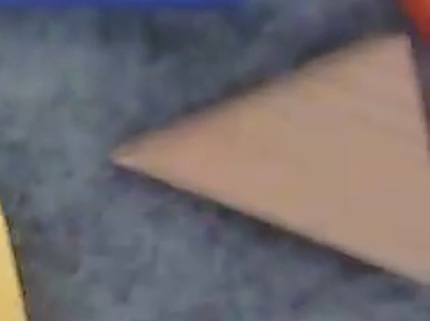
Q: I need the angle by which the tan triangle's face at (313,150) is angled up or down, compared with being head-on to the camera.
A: down by 6 degrees
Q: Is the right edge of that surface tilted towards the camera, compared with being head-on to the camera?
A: no
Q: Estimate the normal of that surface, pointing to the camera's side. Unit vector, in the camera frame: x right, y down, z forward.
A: (0.33, 0.10, -0.94)
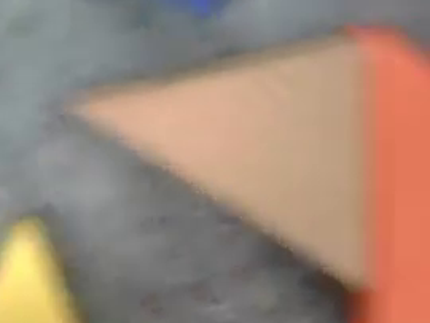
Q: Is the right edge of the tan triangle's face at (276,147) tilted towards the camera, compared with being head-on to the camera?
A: no
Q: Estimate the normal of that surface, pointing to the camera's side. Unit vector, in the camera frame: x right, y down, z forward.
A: (0.28, 0.26, -0.92)
